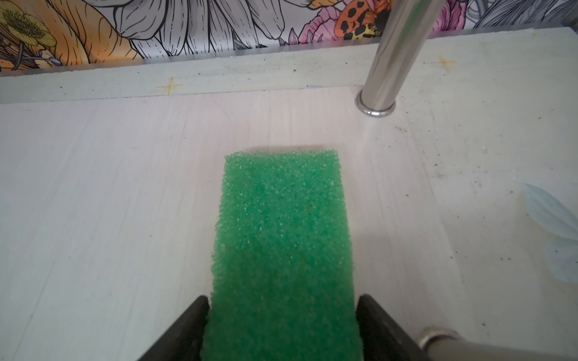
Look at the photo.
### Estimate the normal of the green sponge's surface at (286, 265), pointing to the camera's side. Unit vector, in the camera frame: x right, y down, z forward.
(-0.02, -0.47, -0.88)

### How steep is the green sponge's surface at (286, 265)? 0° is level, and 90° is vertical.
1°.

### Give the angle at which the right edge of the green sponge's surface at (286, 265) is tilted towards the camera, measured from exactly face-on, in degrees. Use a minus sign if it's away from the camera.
2

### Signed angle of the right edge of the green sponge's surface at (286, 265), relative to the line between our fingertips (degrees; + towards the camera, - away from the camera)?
3

